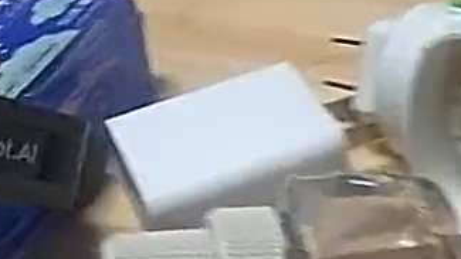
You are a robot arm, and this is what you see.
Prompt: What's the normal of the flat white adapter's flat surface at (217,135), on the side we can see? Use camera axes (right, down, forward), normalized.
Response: (-0.15, -0.78, -0.61)

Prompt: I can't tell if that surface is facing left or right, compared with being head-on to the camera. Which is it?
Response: left

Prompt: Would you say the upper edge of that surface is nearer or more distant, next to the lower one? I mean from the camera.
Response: more distant

